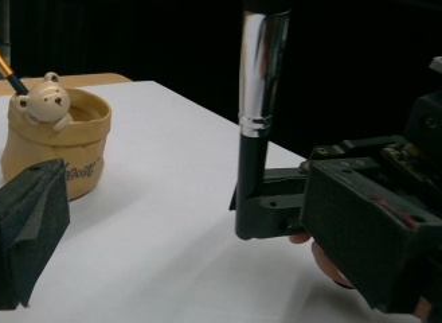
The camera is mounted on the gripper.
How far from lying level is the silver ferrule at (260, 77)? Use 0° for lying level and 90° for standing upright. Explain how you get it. Ends: upper (267, 11); lower (253, 135)
Axis, lower to upper (right, down, forward): (0.02, -0.75, -0.66)
Up: (0.36, -0.82, -0.44)
Result: 66°
